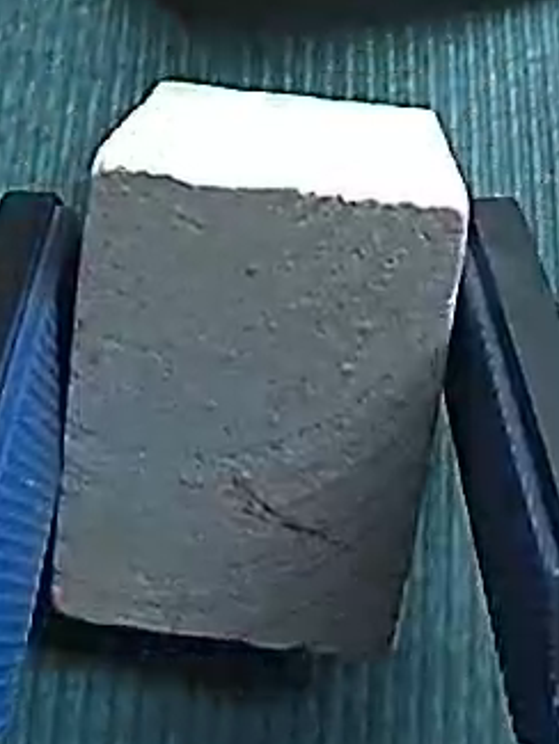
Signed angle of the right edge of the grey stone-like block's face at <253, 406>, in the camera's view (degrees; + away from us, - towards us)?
-4
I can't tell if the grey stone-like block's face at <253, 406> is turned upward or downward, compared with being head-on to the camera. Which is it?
Down
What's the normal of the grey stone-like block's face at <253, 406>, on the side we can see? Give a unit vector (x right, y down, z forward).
[-0.05, 0.41, -0.91]
